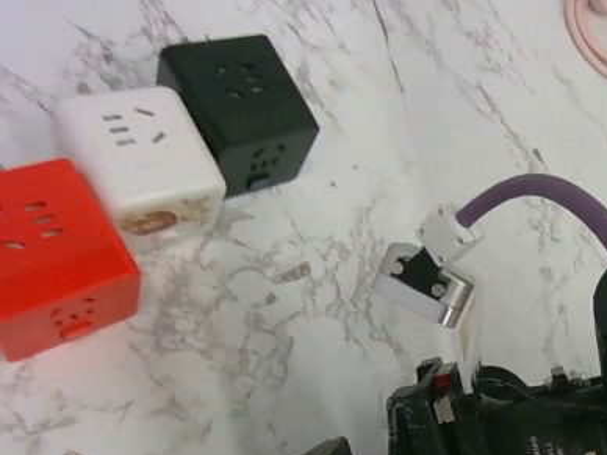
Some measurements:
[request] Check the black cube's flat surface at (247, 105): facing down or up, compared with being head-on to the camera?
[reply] Up.
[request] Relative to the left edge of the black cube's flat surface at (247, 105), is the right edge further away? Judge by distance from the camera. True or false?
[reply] True.
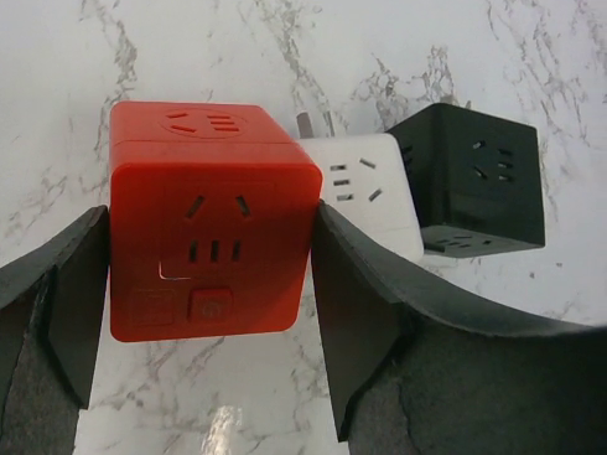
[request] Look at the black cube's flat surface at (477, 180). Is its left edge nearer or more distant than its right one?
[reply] Nearer.
